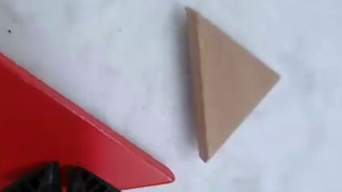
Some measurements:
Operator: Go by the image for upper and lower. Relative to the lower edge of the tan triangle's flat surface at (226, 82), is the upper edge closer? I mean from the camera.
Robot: Yes
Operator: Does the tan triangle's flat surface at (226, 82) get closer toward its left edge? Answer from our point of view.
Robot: Yes
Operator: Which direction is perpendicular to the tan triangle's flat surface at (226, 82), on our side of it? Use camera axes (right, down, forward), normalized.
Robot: x=0.22, y=0.22, z=-0.95
